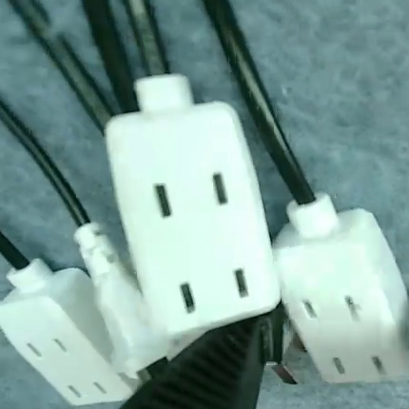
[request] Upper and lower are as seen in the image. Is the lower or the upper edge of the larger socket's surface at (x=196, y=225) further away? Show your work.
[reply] Normal (right, down, forward): x=-0.10, y=0.12, z=-0.99
Result: The lower edge.
